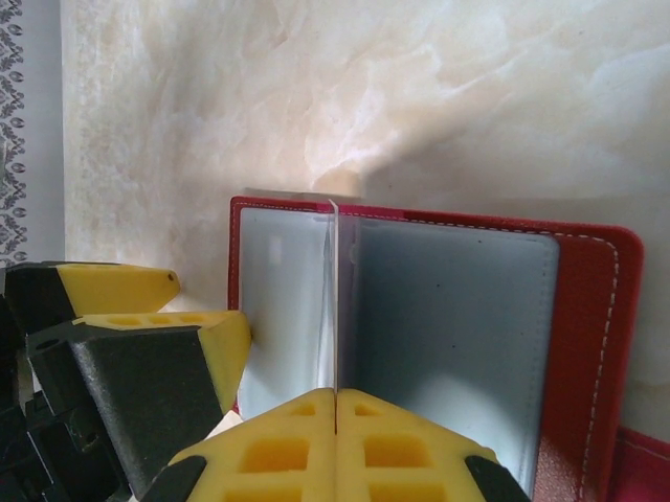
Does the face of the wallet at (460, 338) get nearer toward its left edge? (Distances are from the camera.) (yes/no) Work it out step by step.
Normal (right, down, forward): (-0.73, 0.02, -0.68)
Result: No
